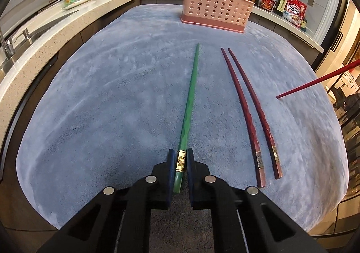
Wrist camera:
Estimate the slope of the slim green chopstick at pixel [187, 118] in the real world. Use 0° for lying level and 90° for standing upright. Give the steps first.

Ends: upper [198, 43]; lower [175, 192]
Axis, lower to upper (right, down, forward): (0.16, -0.87, 0.47)
Up: (0.10, -0.46, -0.88)
Result: 0°.

